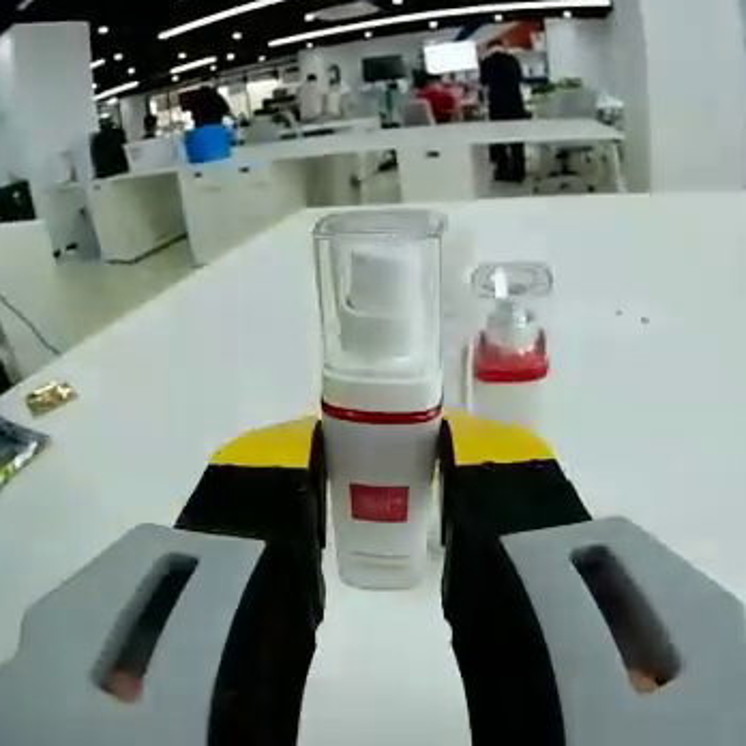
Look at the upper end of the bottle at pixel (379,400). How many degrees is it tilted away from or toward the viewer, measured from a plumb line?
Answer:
4° away
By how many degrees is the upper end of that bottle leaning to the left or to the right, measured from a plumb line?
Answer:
7° right
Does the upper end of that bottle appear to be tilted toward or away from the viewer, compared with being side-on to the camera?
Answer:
Toward
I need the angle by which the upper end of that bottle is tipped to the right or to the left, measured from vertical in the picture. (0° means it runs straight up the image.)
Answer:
0°
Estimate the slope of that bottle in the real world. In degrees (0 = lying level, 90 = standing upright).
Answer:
82°
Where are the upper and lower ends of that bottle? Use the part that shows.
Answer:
(378,209) and (380,588)
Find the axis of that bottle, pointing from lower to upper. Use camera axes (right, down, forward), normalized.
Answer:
x=-0.01, y=-0.87, z=-0.50
